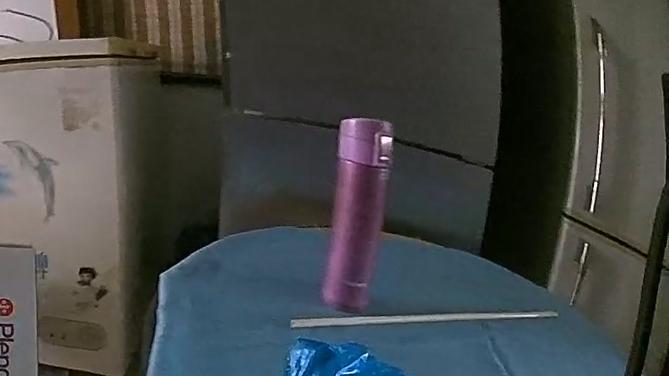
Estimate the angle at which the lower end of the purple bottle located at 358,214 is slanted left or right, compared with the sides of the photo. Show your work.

Ends: lower 341,309; upper 368,117
Result: 8 deg left

